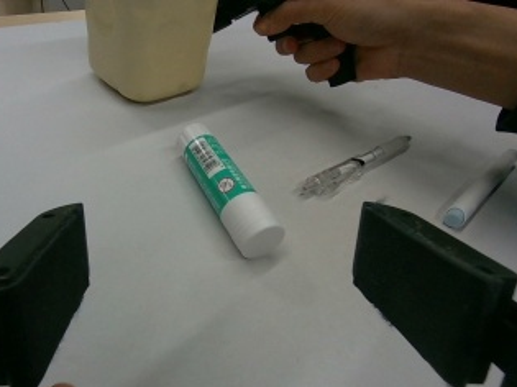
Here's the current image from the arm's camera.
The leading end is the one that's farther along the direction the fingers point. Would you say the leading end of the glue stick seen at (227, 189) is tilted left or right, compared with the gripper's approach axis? Left
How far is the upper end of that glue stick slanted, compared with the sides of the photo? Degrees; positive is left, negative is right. 33
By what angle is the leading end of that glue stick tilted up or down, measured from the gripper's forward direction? 30° up
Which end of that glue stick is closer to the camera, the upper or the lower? Lower
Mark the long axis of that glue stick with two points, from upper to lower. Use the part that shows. (186, 126) and (268, 252)
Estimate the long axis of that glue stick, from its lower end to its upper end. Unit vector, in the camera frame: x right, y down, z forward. x=-0.48, y=-0.68, z=0.55
